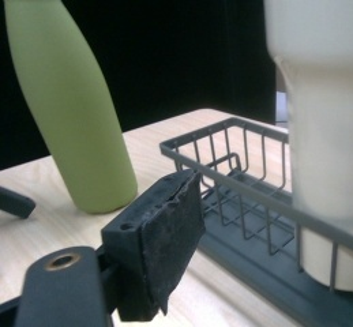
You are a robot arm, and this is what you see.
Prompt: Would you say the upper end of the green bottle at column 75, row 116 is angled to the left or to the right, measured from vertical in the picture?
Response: Left.

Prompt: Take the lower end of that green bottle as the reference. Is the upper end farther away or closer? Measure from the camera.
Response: Closer.

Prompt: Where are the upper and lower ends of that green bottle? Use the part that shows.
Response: column 25, row 0 and column 115, row 209

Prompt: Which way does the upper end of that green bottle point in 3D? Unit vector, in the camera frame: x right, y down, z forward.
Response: x=-0.22, y=-0.87, z=-0.44

